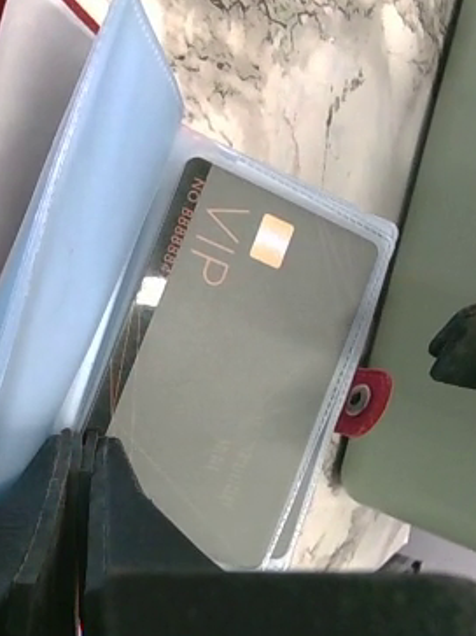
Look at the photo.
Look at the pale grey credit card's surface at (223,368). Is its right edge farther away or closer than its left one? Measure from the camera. Farther away.
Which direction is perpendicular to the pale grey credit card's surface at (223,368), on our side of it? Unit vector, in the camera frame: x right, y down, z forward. [0.43, 0.00, -0.90]
